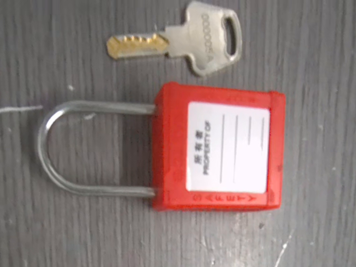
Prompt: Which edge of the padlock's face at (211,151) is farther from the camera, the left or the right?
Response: the right edge

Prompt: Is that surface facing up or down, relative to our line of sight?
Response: up

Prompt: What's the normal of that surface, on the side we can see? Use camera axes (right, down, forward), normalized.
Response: (0.27, -0.24, -0.93)

